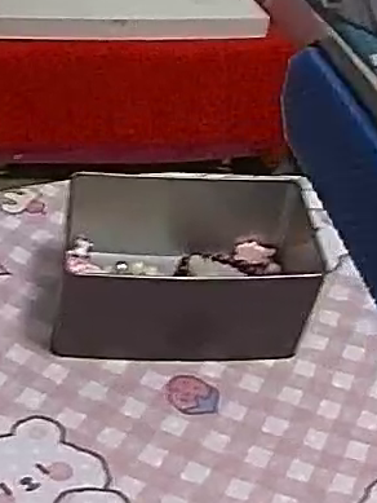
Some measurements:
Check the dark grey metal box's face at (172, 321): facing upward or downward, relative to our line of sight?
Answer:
down
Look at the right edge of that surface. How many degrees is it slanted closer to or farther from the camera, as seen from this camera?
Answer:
6° farther
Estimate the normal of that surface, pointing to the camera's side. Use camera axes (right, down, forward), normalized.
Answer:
[0.10, 0.66, -0.75]
